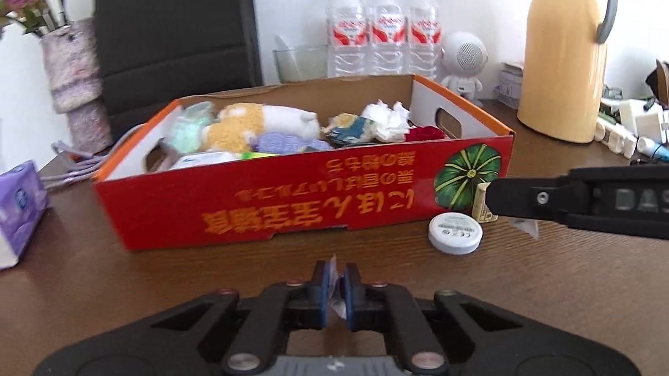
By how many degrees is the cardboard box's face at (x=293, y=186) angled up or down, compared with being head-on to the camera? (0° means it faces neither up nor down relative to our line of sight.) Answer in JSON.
{"direction": "down", "degrees": 32}

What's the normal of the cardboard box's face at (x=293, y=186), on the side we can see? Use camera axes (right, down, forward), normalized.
(0.12, 0.54, -0.83)

